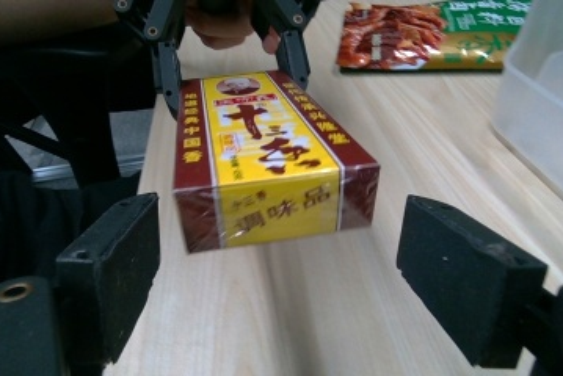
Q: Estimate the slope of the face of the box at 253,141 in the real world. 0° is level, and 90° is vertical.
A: 13°
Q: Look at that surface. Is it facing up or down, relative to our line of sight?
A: Up
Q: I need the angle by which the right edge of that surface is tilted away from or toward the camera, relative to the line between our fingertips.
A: Toward the camera by 4°
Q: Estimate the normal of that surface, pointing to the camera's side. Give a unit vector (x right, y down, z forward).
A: x=-0.01, y=-0.83, z=-0.56
